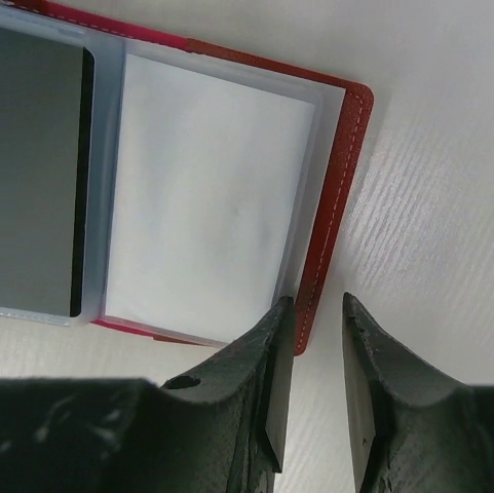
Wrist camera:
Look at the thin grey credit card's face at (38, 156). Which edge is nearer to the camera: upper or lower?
Upper.

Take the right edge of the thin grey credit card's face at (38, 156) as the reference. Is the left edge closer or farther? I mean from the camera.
Farther.

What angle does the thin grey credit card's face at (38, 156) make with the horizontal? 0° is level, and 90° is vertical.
2°.

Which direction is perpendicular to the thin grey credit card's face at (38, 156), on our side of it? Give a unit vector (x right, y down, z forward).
(-0.08, 0.33, -0.94)

